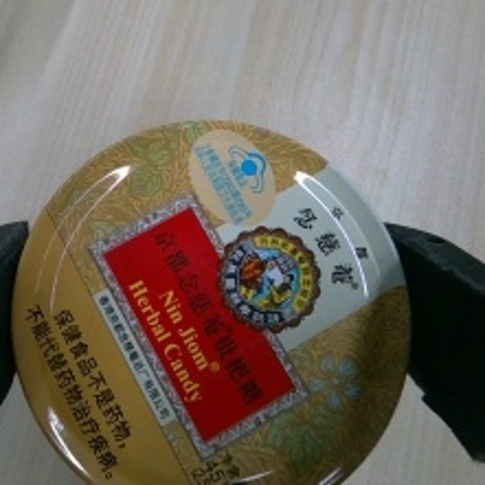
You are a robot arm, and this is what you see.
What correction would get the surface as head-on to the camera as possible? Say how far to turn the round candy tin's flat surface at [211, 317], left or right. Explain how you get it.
Normal (right, down, forward): [0.16, -0.07, -0.98]
Result: turn it 6 degrees left
